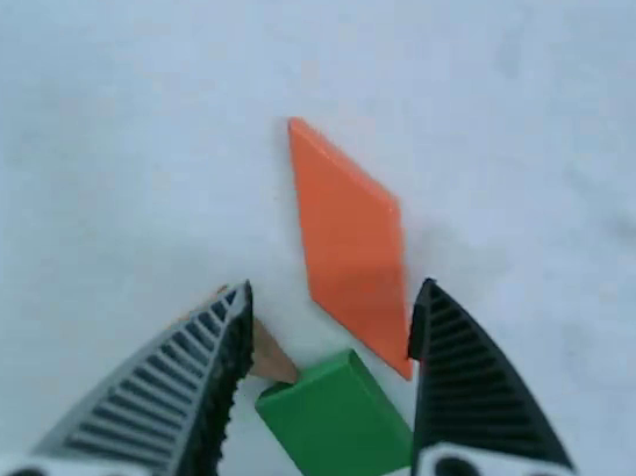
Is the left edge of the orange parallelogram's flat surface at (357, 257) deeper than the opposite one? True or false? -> True.
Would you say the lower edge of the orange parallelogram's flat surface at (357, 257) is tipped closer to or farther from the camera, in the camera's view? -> Farther.
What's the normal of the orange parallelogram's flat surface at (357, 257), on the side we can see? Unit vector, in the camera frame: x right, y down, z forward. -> [-0.26, 0.31, -0.92]
